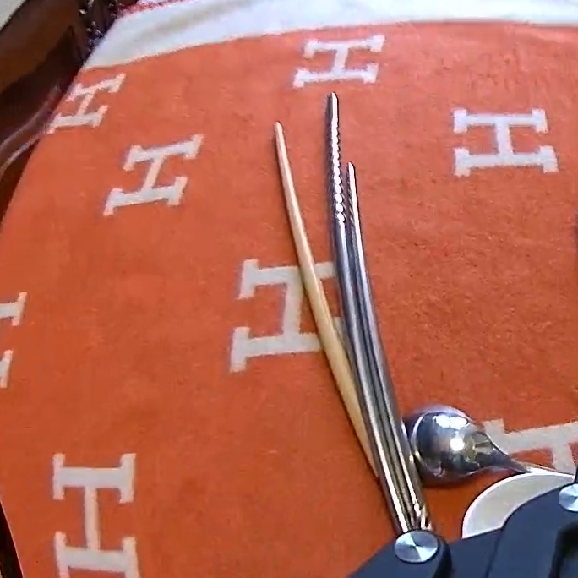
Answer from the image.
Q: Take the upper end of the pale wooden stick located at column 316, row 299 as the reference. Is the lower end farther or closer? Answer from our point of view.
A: Closer.
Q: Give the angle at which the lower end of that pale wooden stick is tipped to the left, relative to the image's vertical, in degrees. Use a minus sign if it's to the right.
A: -17
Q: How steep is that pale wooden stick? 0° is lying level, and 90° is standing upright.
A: 0 degrees.
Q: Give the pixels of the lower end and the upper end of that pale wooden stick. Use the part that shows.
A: column 380, row 468 and column 278, row 123
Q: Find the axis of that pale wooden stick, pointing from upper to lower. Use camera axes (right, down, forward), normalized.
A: (0.21, 0.78, -0.59)
